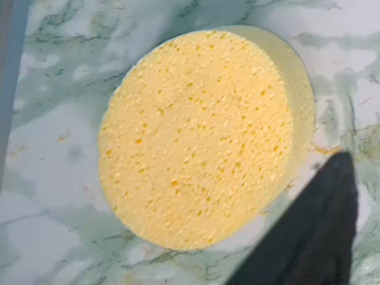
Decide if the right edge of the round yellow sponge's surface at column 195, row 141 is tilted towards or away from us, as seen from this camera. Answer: Towards us.
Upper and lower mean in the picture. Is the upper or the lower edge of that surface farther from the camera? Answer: The lower edge.
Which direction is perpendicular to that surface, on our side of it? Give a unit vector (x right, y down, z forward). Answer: [-0.44, 0.19, -0.88]
